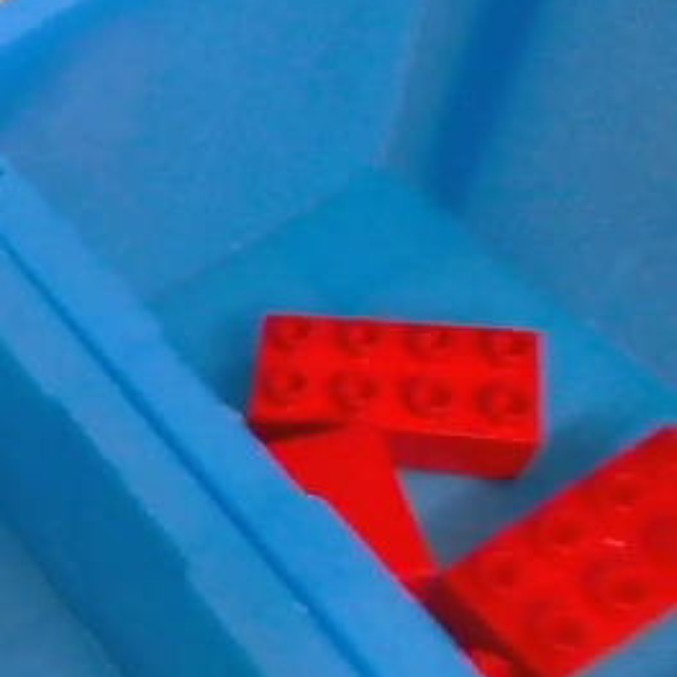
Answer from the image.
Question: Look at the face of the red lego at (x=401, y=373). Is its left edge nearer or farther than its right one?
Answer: nearer

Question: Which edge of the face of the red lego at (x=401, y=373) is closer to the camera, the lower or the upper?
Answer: lower

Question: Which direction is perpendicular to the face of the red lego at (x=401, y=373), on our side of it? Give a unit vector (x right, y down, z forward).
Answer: [0.11, -0.57, -0.81]

